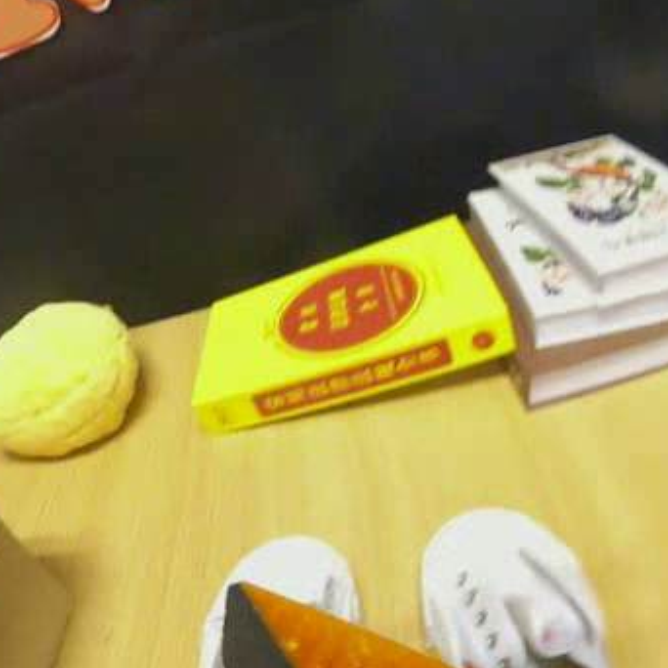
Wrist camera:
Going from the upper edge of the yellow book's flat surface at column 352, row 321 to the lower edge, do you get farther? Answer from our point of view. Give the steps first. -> Normal (right, down, forward): x=-0.34, y=-0.75, z=-0.56
Result: no
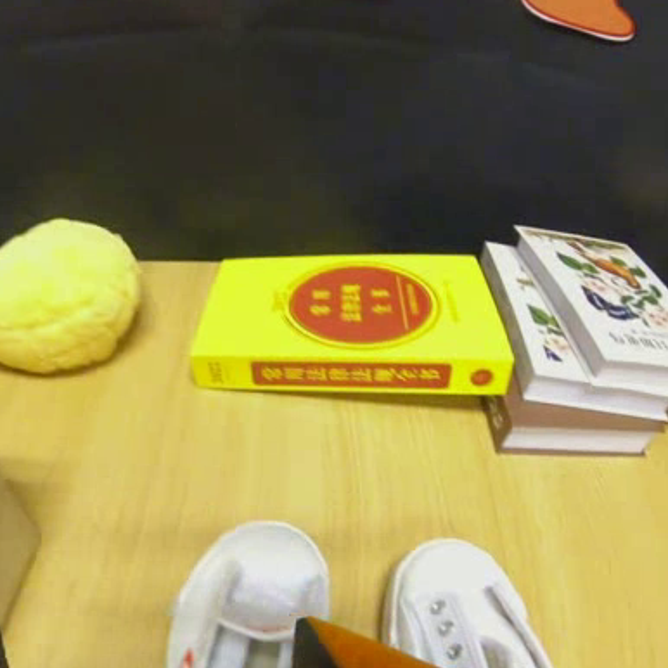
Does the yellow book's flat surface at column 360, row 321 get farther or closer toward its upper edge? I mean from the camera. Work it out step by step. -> Normal (right, down, forward): x=-0.04, y=-0.79, z=-0.62
Result: farther
